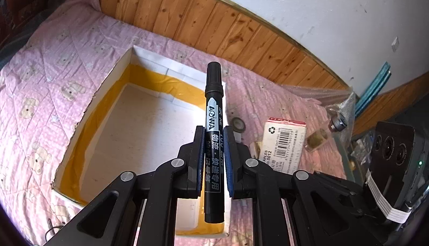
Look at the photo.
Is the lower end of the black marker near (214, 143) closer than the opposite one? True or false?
True
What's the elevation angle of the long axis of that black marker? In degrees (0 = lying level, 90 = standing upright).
12 degrees
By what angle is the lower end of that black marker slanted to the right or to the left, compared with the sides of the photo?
0 degrees
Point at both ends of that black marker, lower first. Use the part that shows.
(214, 223) and (214, 61)
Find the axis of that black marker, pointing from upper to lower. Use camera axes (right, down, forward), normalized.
[0.00, 0.93, -0.36]
